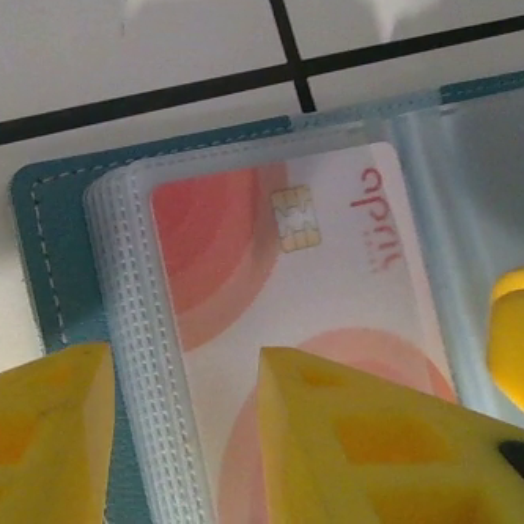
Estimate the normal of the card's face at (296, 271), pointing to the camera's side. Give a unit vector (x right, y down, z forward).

x=0.50, y=-0.02, z=-0.87

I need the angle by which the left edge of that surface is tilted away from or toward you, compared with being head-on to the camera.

33° toward.

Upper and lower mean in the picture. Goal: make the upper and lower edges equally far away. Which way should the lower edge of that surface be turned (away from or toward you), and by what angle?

Turn it 1° away from me.

